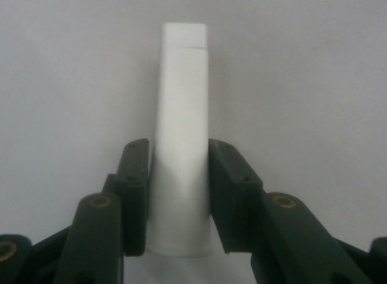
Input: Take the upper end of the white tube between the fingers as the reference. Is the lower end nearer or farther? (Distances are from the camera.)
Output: Nearer.
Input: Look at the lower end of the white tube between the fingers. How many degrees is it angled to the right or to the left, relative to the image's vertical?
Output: Left by 3°.
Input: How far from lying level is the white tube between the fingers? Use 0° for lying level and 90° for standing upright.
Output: 4°.
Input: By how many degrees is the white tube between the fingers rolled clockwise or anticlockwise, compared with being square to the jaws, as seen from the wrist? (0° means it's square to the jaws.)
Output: Clockwise by 5°.
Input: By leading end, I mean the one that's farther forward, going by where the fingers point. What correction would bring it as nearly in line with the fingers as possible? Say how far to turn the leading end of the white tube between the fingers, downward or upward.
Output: Turn it down by 58°.
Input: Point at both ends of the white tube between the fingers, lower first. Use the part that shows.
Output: (176,255) and (187,23)
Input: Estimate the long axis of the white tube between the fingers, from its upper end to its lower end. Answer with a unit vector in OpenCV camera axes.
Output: [-0.03, 0.97, -0.25]
